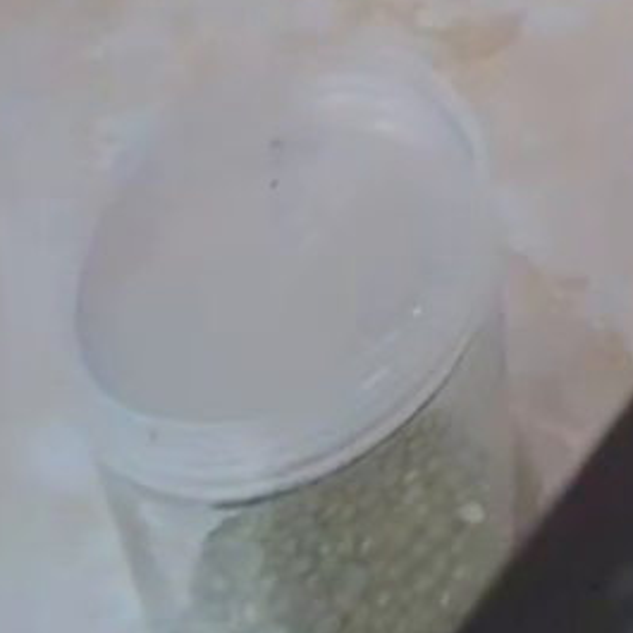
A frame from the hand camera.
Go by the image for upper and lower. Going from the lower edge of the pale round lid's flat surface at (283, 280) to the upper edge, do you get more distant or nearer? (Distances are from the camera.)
More distant.
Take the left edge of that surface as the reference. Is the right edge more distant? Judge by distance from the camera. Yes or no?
No.
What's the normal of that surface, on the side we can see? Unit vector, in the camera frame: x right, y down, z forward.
x=-0.13, y=-0.47, z=-0.87
